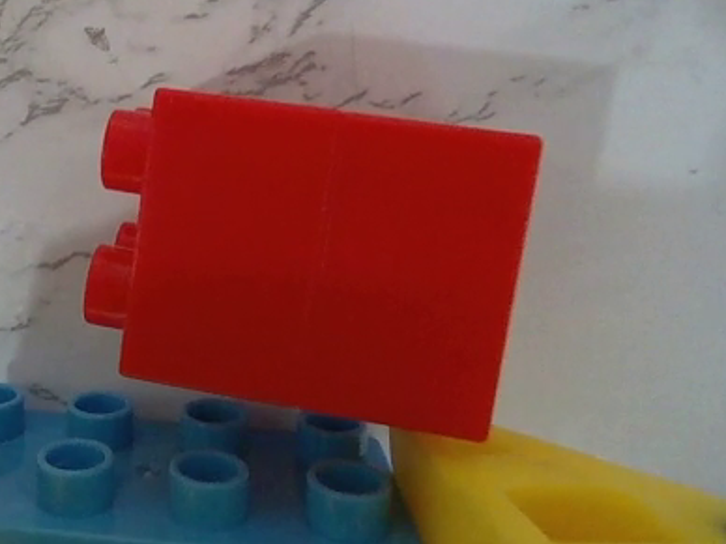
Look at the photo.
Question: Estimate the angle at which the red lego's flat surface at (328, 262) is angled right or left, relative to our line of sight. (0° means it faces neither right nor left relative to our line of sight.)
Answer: right by 5 degrees

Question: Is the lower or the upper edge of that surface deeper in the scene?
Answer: the lower edge

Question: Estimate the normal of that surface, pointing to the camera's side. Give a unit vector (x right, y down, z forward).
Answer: [0.13, 0.25, -0.96]

